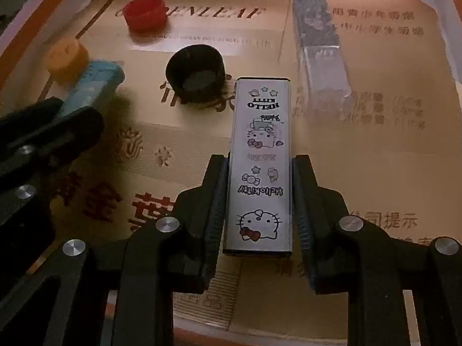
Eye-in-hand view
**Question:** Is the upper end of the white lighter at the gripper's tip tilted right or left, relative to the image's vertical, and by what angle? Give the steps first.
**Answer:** Ends: upper 266,77; lower 254,255
Result: 4° right

